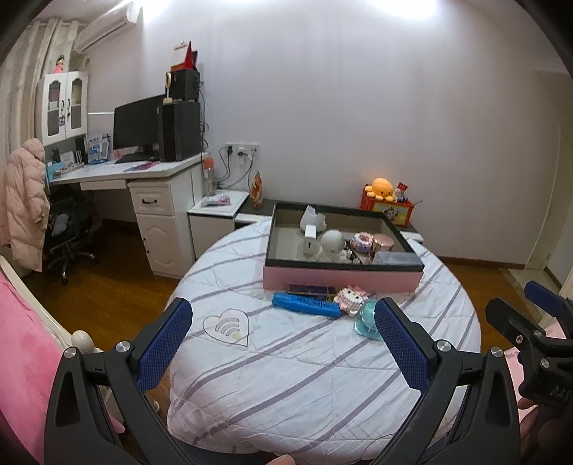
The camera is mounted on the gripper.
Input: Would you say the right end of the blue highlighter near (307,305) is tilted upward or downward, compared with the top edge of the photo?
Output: down
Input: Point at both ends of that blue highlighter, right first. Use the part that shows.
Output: (342,311) and (272,298)
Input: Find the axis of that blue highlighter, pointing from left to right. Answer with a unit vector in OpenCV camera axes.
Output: [0.98, 0.17, -0.12]
